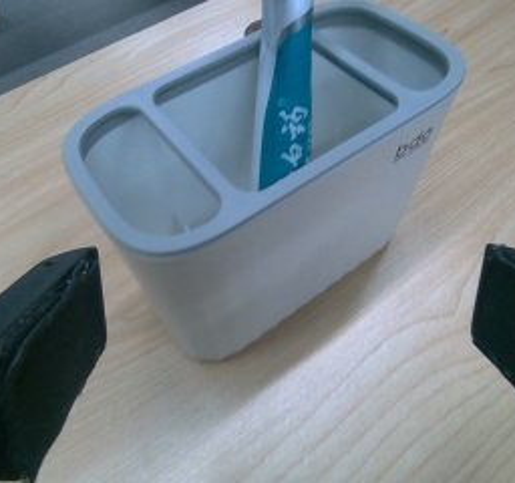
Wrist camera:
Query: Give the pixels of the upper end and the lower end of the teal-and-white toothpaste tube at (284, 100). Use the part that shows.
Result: (287, 0) and (282, 189)
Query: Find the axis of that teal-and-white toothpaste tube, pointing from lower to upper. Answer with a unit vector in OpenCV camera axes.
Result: (0.00, -0.94, -0.34)
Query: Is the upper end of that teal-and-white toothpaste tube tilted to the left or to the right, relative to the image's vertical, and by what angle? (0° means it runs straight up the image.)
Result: Right by 1 deg.
